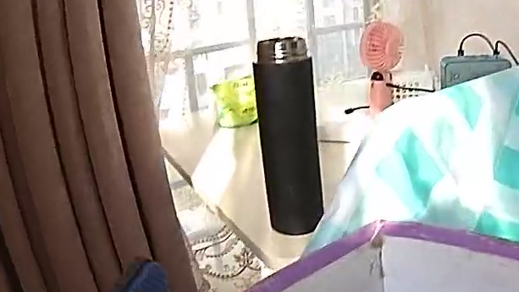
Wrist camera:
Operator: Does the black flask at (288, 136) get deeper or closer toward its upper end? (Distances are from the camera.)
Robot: closer
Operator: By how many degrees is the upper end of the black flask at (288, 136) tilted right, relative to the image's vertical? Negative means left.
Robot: -6
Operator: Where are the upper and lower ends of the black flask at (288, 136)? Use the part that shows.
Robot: (280, 37) and (299, 234)
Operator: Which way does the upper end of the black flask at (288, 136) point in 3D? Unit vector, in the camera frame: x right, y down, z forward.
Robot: x=-0.11, y=-0.96, z=-0.26
